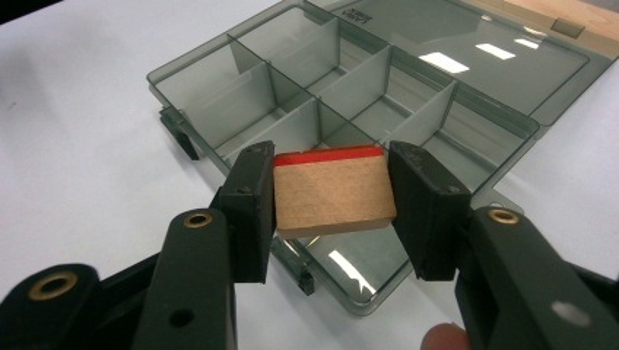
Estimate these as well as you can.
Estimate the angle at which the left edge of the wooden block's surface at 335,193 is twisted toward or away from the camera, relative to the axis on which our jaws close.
1 degree away.

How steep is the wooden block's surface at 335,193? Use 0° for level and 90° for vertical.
14 degrees.

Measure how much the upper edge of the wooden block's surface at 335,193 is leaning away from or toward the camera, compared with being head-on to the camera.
16 degrees away.

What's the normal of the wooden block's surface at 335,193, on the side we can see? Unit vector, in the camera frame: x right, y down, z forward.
x=0.00, y=-0.34, z=-0.94

